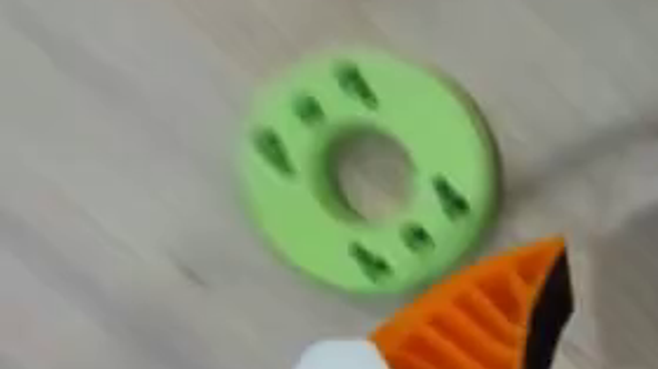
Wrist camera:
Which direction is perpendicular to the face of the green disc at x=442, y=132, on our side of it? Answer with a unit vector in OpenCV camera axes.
(-0.37, 0.12, -0.92)

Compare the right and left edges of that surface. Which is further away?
The left edge.

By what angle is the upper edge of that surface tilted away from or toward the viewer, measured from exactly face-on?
4° toward the viewer.

